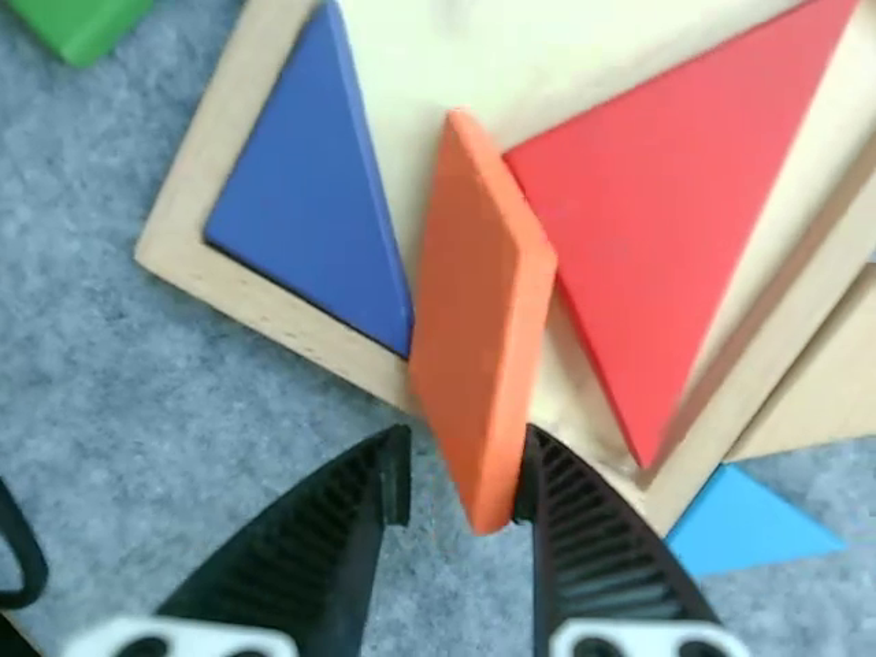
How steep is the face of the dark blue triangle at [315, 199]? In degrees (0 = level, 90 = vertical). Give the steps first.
Normal (right, down, forward): (-0.01, 0.22, -0.98)
Up: (-0.03, 0.23, -0.97)
Result: 2°
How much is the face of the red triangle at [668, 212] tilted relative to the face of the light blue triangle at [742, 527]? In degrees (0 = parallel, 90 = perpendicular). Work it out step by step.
Normal (right, down, forward): (-0.03, 0.22, -0.98)
Other normal: (-0.02, 0.22, -0.97)
Result: 0°
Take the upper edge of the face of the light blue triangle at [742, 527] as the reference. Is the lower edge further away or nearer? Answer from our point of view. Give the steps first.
Normal (right, down, forward): (-0.02, 0.22, -0.97)
Result: Further away
